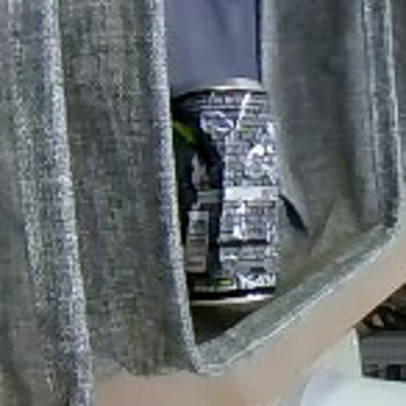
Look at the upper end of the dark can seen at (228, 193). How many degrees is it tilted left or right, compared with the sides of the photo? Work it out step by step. Ends: upper (225, 82); lower (235, 305)
Result: 3° left.
